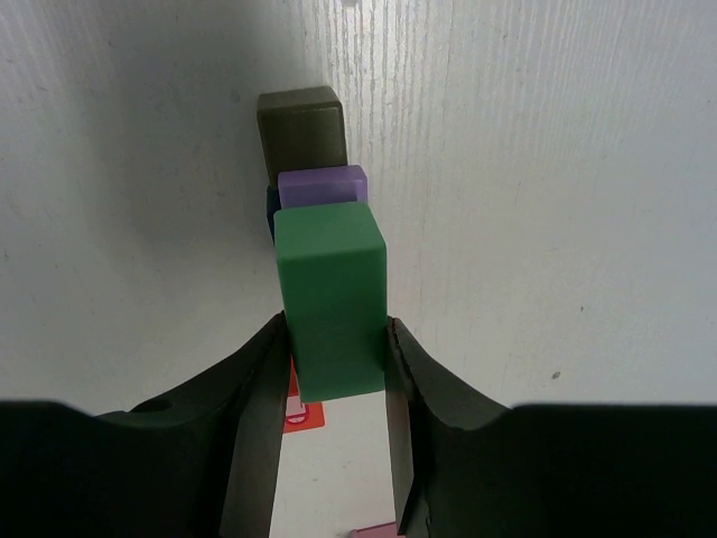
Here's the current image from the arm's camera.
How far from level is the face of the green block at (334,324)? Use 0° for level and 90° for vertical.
0°

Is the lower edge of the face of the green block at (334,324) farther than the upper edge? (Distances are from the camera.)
yes

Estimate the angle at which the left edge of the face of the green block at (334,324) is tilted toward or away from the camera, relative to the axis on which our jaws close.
toward the camera by 10°

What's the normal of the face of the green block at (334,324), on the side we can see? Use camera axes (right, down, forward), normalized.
(0.17, 0.53, -0.83)

